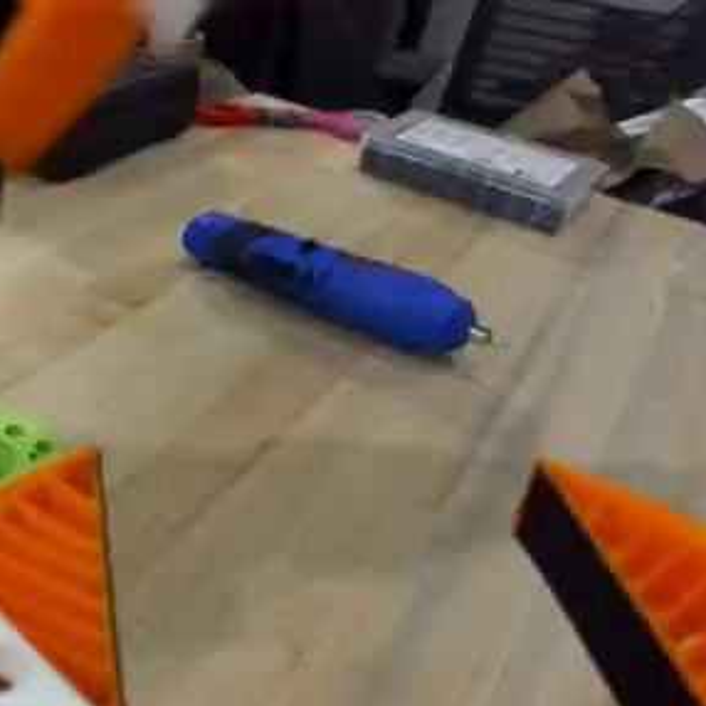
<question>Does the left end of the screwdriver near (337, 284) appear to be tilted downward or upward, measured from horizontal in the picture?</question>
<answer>Upward.</answer>
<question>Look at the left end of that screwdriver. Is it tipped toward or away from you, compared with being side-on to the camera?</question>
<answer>Away from me.</answer>
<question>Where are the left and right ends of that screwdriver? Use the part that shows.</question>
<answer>(184, 229) and (498, 344)</answer>
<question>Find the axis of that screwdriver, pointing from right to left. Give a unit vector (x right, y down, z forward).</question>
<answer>(-0.87, -0.37, 0.31)</answer>
